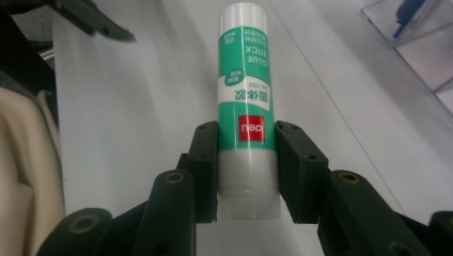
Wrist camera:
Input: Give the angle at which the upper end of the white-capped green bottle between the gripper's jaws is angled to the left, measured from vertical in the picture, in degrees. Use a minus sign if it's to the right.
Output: 3
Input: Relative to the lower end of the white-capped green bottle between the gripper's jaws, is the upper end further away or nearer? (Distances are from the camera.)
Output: further away
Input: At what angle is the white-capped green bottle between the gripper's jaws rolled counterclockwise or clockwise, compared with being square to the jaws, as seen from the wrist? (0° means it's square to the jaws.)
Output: CCW by 3°
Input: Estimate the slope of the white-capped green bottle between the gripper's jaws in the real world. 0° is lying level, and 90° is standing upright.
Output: 9°
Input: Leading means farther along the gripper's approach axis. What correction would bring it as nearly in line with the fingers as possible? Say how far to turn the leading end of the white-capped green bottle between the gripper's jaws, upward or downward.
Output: turn it down by 61°
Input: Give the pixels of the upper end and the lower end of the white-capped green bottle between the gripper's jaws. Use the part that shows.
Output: (240, 2) and (252, 218)
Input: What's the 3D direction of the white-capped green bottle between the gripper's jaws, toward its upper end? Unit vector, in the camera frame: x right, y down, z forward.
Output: [-0.04, -0.98, 0.19]
